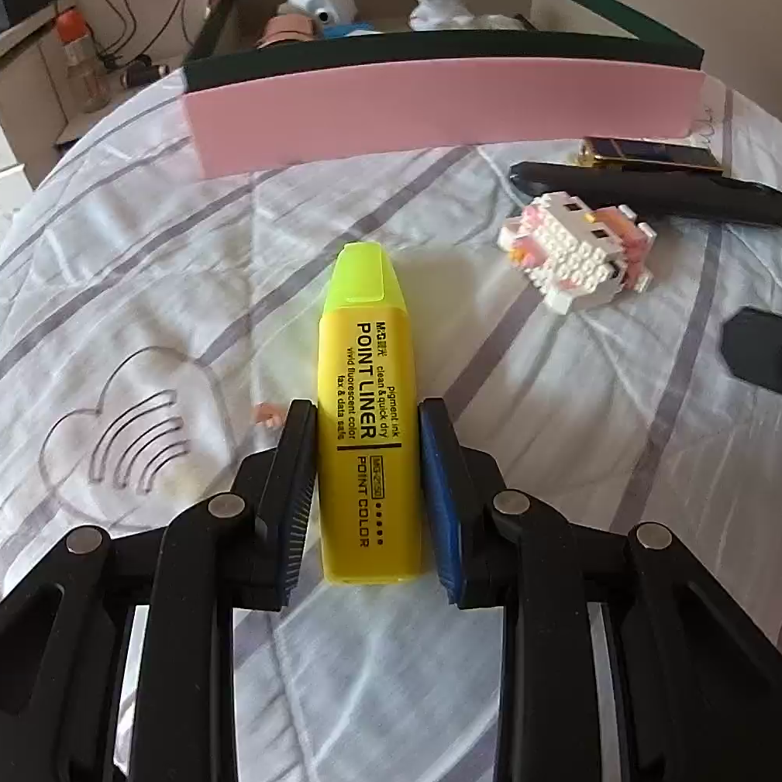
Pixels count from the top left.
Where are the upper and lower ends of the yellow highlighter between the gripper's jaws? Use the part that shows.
(363, 242) and (373, 583)
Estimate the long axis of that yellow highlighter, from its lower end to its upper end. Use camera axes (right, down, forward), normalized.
x=-0.05, y=-0.90, z=0.44
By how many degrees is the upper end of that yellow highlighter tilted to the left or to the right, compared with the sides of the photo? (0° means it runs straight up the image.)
left by 2 deg
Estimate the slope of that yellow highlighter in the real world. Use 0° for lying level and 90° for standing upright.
5 deg
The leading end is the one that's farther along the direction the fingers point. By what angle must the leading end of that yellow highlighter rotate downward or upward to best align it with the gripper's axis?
turn it down by 36 deg
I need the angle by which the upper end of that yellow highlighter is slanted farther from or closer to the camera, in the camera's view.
farther by 27 deg
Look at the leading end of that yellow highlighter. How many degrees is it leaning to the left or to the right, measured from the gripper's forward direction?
left by 1 deg
